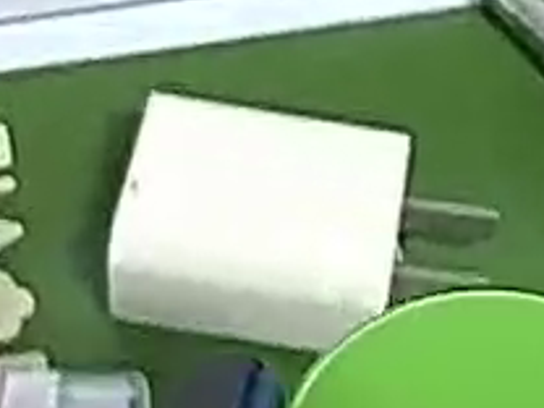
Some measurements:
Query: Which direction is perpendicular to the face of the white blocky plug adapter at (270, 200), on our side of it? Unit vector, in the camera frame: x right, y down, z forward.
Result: [0.06, -0.61, -0.79]
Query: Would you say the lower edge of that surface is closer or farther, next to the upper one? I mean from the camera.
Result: closer
